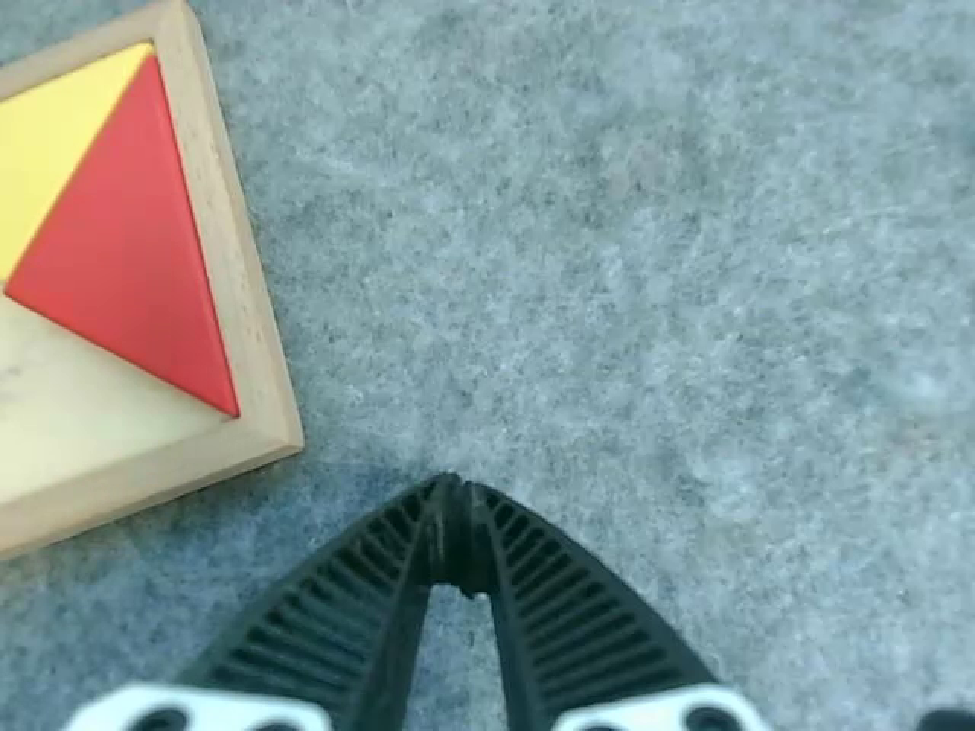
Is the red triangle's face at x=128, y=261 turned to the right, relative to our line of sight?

no

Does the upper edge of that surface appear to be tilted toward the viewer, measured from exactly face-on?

no

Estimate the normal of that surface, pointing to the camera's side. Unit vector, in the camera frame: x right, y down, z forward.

[-0.16, -0.23, -0.96]

